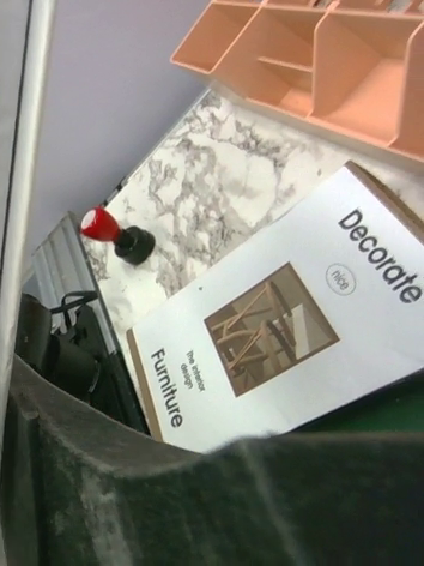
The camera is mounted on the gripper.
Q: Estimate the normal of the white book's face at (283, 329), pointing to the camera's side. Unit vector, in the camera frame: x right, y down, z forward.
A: (-0.63, -0.40, -0.67)
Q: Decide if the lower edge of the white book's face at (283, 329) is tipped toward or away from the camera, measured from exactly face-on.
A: toward
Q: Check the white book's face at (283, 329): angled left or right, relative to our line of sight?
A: left
